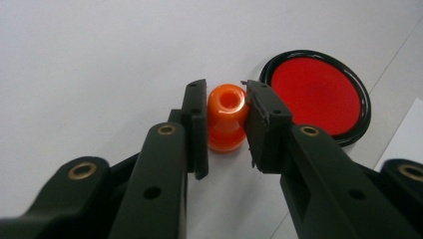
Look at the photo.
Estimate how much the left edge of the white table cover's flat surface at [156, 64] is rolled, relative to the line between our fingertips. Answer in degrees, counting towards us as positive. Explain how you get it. Normal (right, down, forward): [0.10, -0.45, -0.89]
Line between the fingertips: [1.00, 0.00, 0.00]
Result: 6
